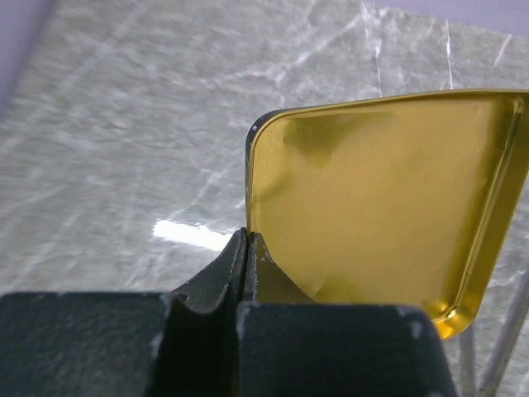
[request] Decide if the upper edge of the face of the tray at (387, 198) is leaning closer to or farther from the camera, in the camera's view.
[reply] closer to the camera
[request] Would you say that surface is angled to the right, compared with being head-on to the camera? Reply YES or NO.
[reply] YES
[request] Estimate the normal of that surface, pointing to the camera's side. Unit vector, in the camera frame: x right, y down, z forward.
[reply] (0.36, 0.40, -0.84)
